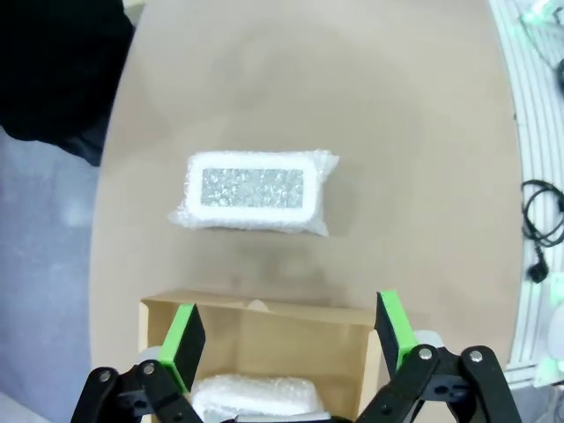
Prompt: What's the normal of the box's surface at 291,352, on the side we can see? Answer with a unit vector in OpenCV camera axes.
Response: [-0.08, -0.15, -0.99]

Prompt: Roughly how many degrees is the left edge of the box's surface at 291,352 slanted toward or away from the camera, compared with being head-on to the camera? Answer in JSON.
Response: {"direction": "away", "degrees": 3}

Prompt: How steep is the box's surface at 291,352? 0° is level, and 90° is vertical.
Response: 3°

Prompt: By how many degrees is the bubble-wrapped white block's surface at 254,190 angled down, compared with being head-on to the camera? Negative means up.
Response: -11

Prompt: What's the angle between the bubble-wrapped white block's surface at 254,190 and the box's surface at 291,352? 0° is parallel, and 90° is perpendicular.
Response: 2°

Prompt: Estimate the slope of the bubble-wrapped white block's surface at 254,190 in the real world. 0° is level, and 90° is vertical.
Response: 2°

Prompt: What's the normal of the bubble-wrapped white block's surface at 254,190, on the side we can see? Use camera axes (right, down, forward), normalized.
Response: [-0.05, -0.13, -0.99]

